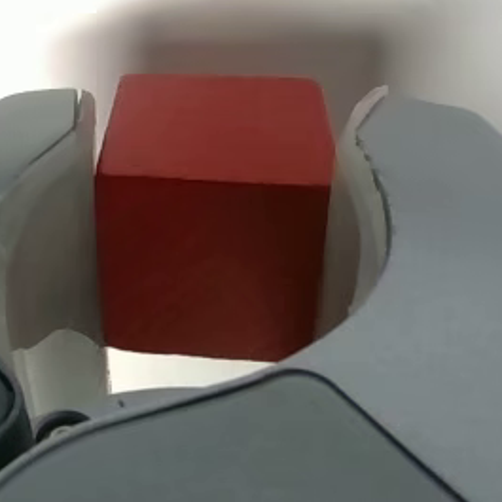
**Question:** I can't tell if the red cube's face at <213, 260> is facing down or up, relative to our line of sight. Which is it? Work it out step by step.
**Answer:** Normal (right, down, forward): (0.00, 0.53, -0.85)
Result: Down.

